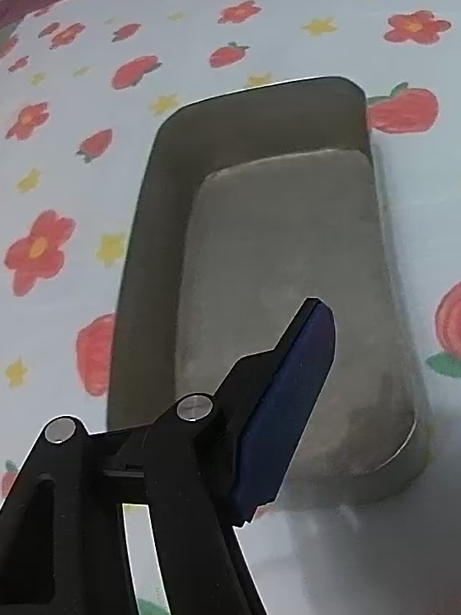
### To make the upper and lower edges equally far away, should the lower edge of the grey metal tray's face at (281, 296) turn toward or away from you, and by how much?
Turn it 30 degrees away from me

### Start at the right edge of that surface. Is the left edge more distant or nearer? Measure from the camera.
More distant

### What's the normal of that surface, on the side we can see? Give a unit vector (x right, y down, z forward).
(-0.36, -0.47, -0.81)

